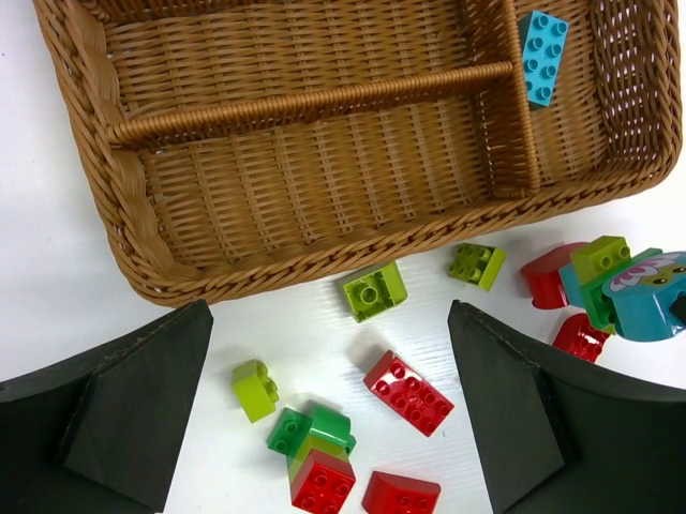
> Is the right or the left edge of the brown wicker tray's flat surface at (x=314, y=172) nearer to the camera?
left
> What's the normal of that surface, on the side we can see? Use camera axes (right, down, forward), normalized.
(0.21, 0.08, -0.97)
